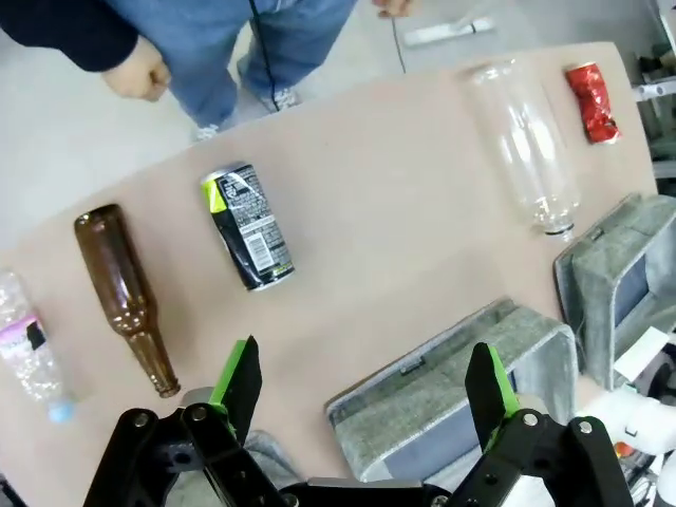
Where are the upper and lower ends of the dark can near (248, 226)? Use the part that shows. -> (224, 166) and (272, 285)
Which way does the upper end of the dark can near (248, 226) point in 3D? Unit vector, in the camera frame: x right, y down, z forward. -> (-0.35, -0.92, -0.16)
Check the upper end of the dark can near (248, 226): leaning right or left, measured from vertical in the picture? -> left
